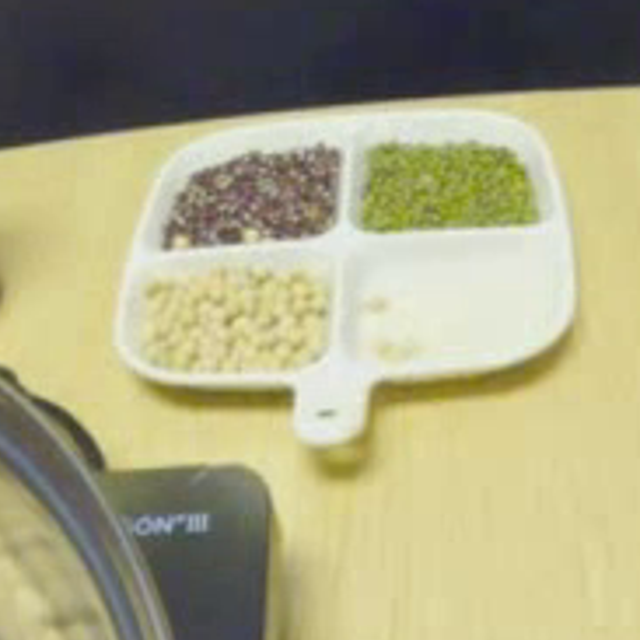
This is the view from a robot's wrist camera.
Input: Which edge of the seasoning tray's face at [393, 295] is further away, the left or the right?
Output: Left.
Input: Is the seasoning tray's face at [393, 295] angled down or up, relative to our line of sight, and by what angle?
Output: Up by 48°.
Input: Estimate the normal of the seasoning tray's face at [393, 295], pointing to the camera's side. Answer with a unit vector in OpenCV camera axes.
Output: [-0.20, -0.72, -0.67]
